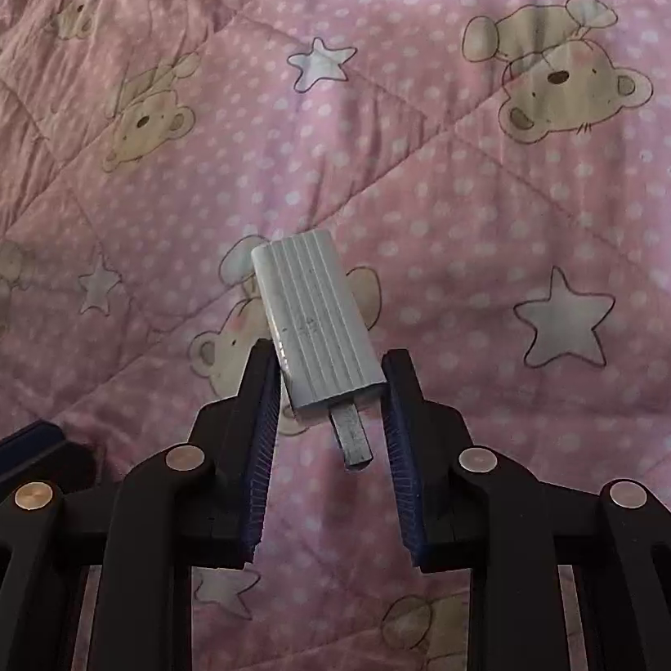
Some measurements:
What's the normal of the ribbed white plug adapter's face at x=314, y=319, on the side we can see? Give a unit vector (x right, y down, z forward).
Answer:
(-0.04, -0.36, -0.93)
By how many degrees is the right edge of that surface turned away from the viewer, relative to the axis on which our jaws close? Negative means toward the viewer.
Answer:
-4
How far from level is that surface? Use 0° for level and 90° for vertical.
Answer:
23°.
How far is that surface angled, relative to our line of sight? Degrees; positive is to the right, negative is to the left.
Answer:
-5
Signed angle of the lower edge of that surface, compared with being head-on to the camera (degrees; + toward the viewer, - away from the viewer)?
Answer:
23
